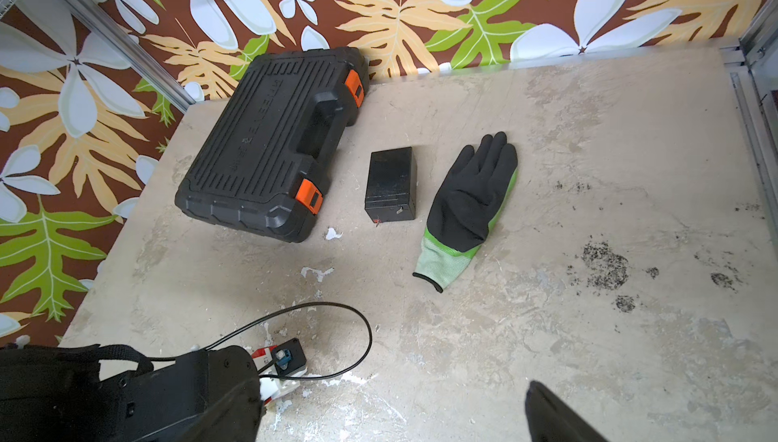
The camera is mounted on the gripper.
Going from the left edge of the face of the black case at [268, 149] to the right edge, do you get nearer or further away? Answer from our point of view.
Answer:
nearer
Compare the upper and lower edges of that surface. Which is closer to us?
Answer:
lower
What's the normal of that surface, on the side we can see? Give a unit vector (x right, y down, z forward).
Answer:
(-0.27, -0.45, -0.85)
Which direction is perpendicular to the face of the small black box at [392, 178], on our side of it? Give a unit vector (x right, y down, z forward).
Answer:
(-0.28, -0.46, -0.84)
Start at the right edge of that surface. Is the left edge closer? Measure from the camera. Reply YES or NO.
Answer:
NO
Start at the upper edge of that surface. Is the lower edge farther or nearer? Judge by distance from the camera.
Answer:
nearer
